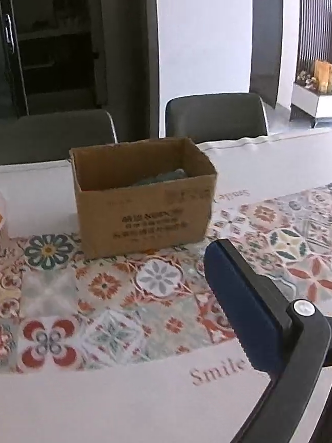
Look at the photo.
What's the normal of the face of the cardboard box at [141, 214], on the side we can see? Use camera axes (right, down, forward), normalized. (0.30, 0.65, -0.70)
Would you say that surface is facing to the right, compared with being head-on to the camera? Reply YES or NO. YES
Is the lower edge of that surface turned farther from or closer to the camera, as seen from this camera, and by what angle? 41 degrees farther from the camera
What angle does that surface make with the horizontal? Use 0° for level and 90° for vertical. 89 degrees
